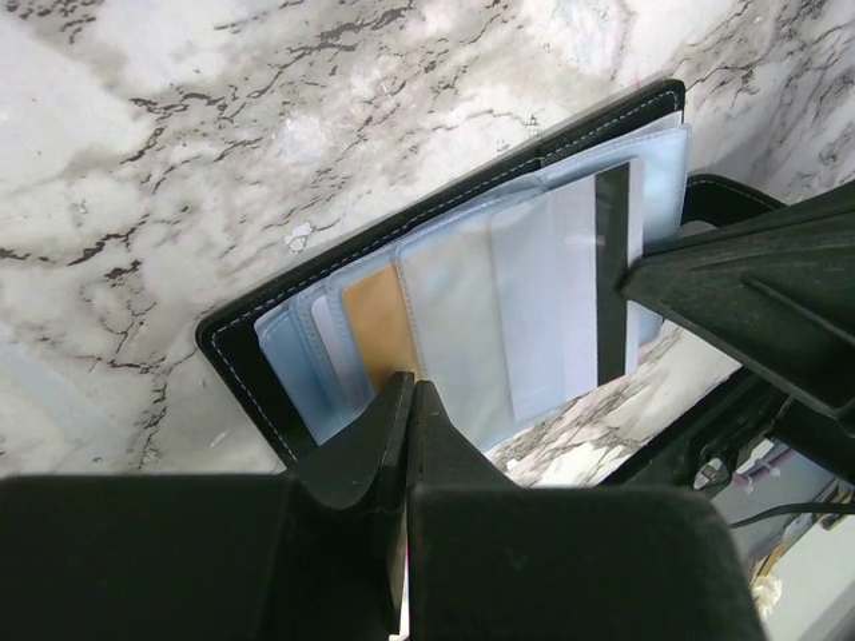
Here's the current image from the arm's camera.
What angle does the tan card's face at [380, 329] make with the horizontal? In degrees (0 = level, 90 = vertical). 4 degrees
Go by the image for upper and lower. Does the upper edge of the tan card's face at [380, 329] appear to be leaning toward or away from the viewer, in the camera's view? toward
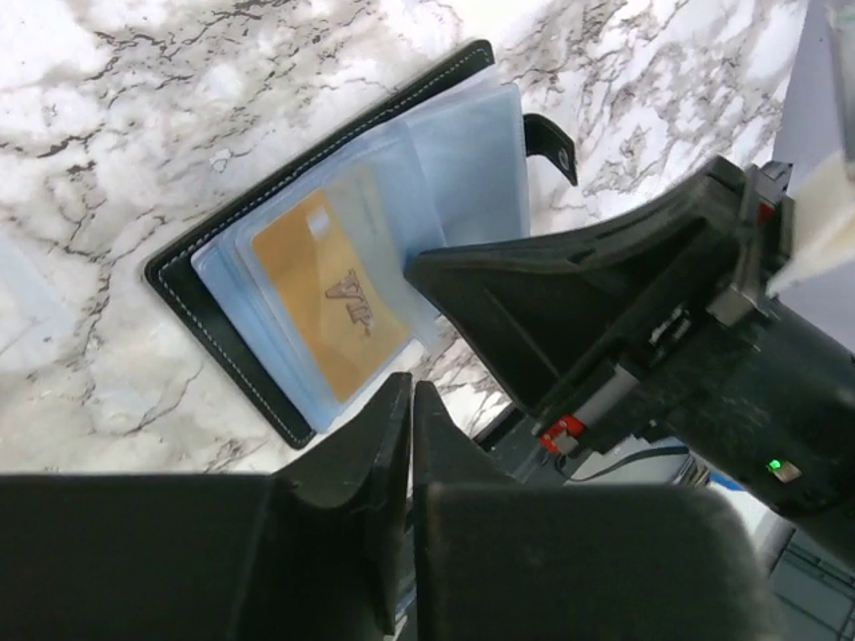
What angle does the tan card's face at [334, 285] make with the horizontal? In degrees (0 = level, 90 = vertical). 2 degrees
